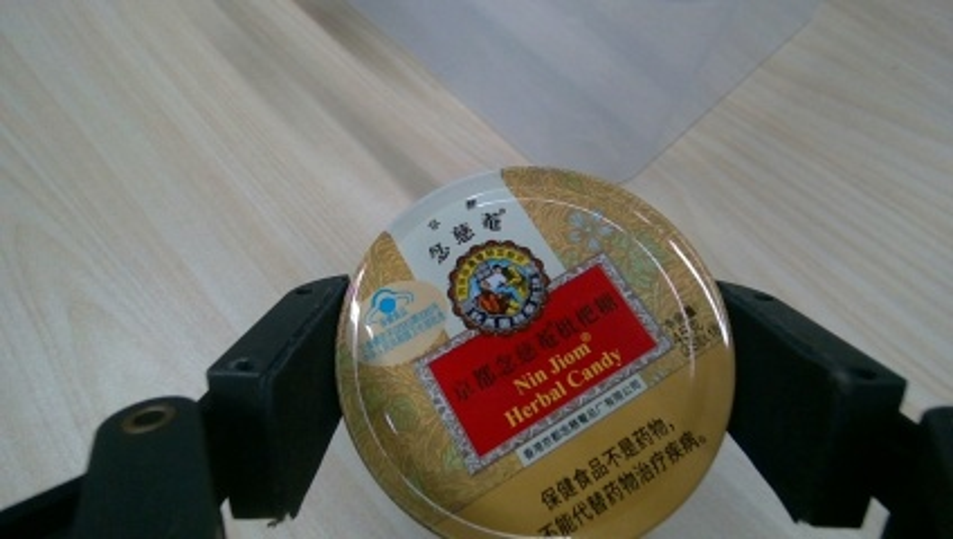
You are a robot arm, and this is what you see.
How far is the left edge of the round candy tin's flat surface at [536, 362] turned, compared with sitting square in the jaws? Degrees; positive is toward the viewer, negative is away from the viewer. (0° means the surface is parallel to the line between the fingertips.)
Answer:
-3
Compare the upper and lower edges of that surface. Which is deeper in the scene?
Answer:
the upper edge
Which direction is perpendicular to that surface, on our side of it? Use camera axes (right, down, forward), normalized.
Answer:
[-0.04, -0.33, -0.94]
